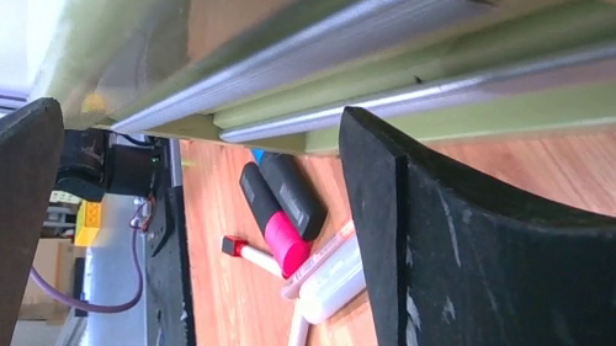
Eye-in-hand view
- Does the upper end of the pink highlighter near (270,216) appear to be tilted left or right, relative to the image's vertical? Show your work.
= Ends: upper (242,166); lower (300,270)
Result: Left
